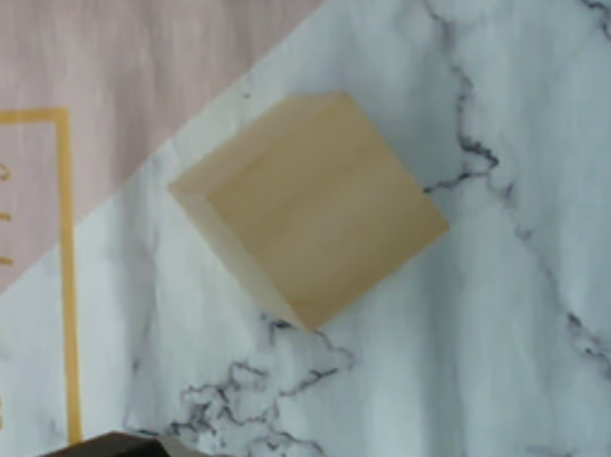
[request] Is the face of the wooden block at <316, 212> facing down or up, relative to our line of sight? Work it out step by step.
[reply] Normal (right, down, forward): [0.31, 0.20, -0.93]
Result: Down
